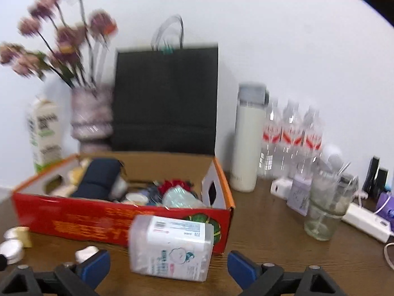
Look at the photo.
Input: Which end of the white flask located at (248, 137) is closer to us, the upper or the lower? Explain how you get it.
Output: Ends: upper (254, 83); lower (239, 191)
Axis, lower to upper (right, down, forward): (0.08, -0.97, -0.22)
Result: the upper end
